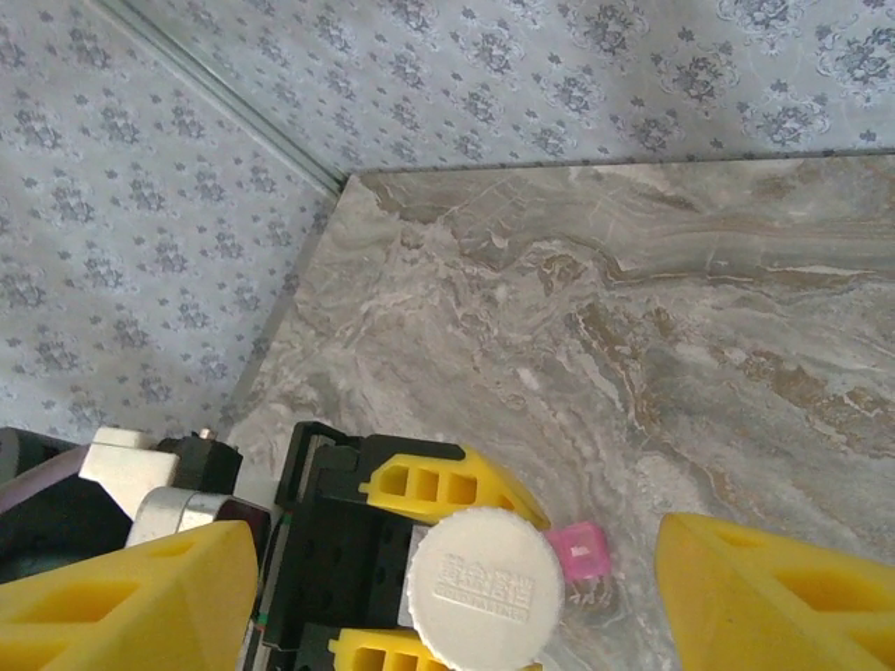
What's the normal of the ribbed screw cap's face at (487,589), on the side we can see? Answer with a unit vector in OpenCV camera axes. x=-0.11, y=-0.43, z=-0.90
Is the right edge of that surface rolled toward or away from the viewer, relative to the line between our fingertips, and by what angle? 6° toward the viewer
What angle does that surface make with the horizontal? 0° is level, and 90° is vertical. 27°
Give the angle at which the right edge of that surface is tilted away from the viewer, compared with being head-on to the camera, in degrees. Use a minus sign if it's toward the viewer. -3
